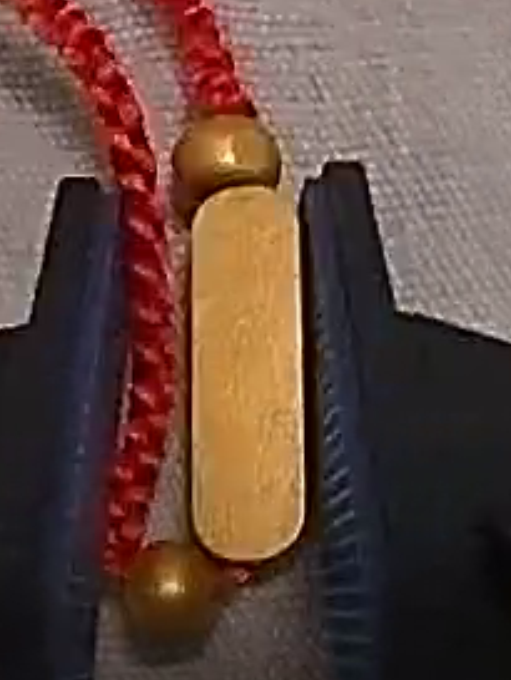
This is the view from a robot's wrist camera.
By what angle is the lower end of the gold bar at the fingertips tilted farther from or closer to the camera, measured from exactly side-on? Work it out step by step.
Ends: lower (247,569); upper (242,185)
Axis, upper to lower (right, down, forward): [0.02, 0.96, -0.29]
Result: Closer by 16 deg.
